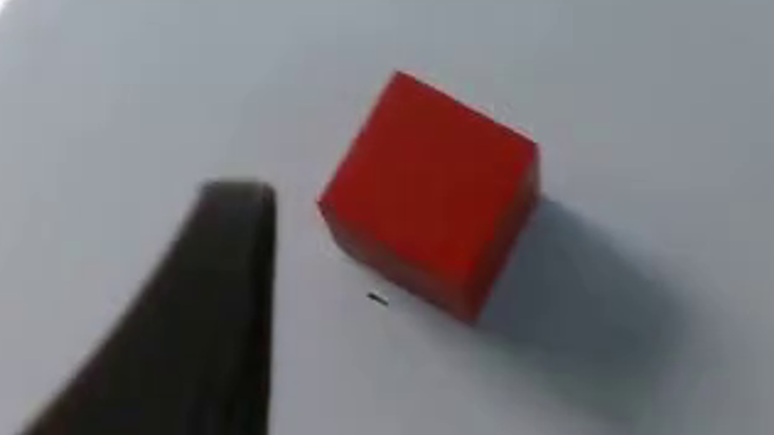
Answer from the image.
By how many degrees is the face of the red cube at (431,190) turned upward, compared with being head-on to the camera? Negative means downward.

18

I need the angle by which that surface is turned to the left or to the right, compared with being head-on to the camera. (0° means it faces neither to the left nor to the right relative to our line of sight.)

Left by 6 degrees

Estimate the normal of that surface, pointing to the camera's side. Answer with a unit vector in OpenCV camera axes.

[-0.12, -0.30, -0.95]

